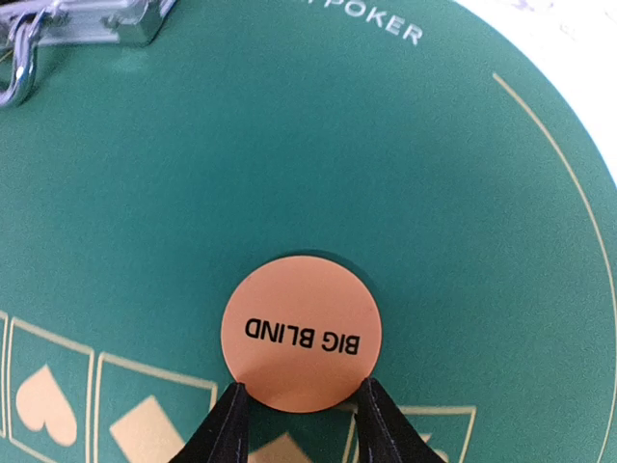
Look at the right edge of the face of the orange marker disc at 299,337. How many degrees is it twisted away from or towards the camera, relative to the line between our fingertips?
2 deg away.
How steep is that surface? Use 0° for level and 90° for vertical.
1 deg.
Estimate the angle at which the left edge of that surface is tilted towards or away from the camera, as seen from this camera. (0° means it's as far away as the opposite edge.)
2 deg towards.
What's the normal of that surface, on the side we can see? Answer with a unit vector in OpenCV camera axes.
[0.06, -0.18, -0.98]
